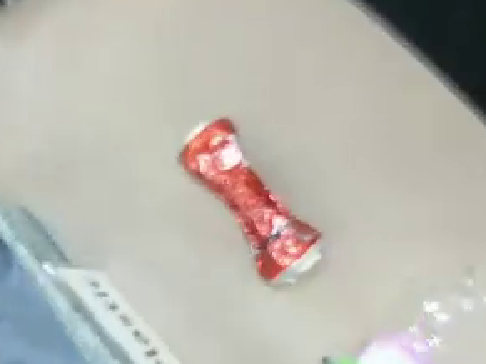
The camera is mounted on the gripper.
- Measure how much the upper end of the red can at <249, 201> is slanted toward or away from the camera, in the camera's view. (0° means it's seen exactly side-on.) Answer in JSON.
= {"direction": "away", "degrees": 16}
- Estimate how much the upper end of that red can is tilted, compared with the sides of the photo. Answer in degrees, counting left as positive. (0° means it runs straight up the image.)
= 37
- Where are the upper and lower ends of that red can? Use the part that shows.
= <194, 129> and <303, 274>
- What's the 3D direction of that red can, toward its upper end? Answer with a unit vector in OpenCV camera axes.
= x=-0.58, y=-0.76, z=0.30
